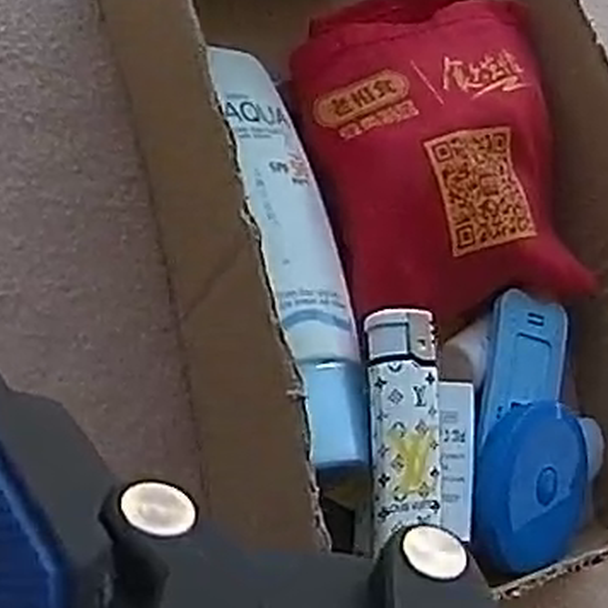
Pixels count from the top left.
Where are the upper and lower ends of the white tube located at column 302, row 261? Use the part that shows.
column 228, row 40 and column 354, row 487
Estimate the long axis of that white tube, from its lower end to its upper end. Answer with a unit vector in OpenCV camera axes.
x=-0.30, y=-0.89, z=0.34
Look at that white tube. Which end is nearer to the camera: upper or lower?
Lower
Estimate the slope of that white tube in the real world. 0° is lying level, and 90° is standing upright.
4 degrees
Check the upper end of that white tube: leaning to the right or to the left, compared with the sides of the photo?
Left
